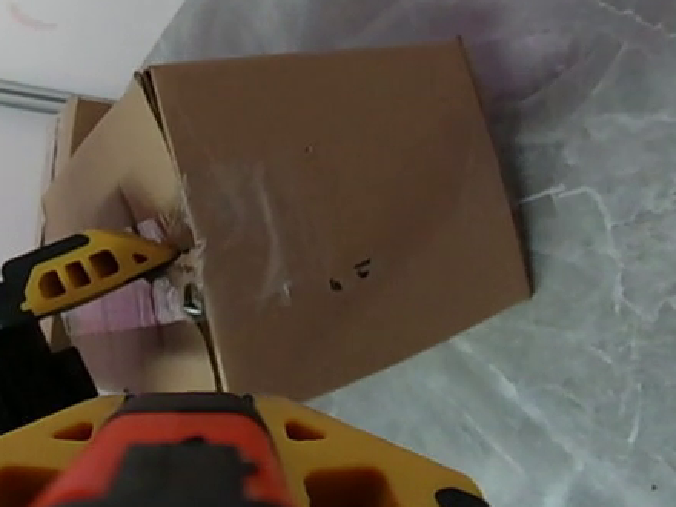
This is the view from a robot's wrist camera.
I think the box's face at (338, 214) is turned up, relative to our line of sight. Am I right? Yes.
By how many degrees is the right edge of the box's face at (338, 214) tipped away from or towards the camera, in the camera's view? 29° away.
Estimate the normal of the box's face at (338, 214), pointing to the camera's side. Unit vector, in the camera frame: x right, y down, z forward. x=0.48, y=-0.08, z=-0.87
